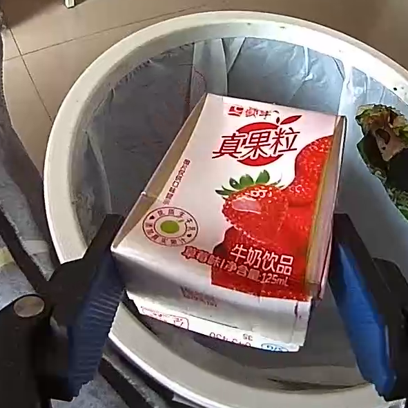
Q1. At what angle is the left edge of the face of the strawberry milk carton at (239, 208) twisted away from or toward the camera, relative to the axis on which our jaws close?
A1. 0°.

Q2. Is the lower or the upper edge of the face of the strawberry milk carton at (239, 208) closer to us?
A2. Lower.

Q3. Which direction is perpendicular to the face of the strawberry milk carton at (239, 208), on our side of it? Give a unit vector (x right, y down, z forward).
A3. [-0.04, -0.60, -0.80]

